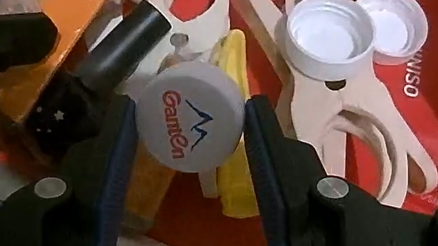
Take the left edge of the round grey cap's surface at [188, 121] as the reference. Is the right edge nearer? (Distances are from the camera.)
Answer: yes
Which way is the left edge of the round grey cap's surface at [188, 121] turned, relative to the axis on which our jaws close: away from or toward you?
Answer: away
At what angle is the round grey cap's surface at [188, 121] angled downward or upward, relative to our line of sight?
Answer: down by 24 deg
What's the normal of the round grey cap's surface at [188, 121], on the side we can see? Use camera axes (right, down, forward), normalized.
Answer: [-0.09, 0.41, -0.91]
